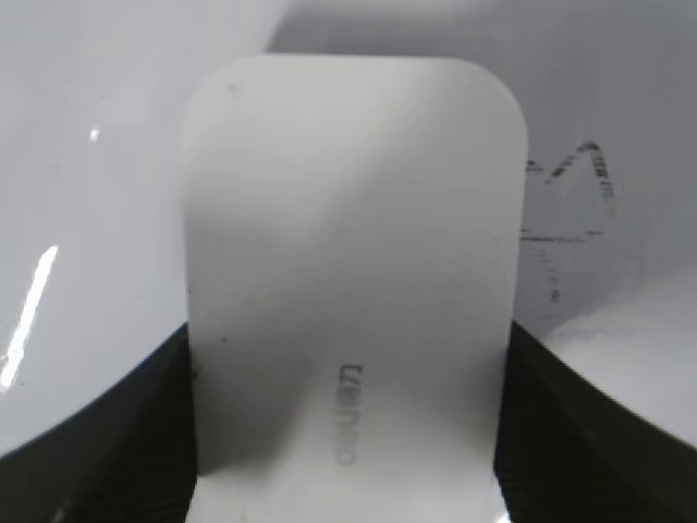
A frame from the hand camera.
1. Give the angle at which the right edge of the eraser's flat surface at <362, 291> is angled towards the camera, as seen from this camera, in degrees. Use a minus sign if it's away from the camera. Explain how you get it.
Normal (right, down, forward): x=-0.02, y=0.25, z=-0.97
Result: 0
